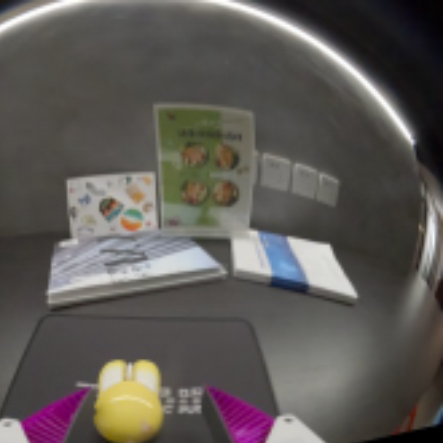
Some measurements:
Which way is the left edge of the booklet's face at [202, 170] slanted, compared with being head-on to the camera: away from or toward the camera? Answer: toward
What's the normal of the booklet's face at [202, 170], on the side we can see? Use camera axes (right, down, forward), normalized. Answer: [0.22, 0.32, -0.92]
